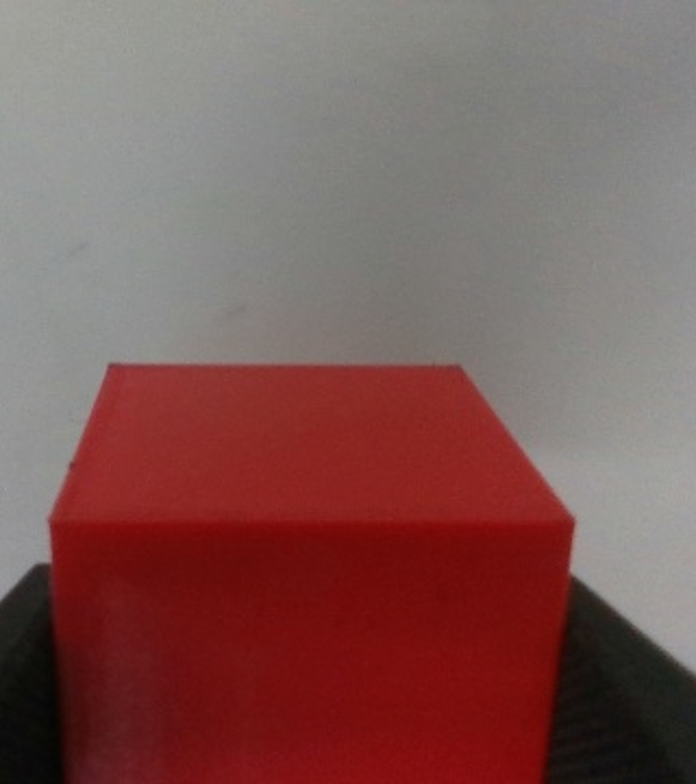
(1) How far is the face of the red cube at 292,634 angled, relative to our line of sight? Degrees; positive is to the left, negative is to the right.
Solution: -6
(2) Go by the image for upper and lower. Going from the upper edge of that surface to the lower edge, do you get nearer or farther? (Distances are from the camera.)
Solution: Farther
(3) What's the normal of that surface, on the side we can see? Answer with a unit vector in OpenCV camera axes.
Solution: x=0.15, y=0.23, z=-0.96
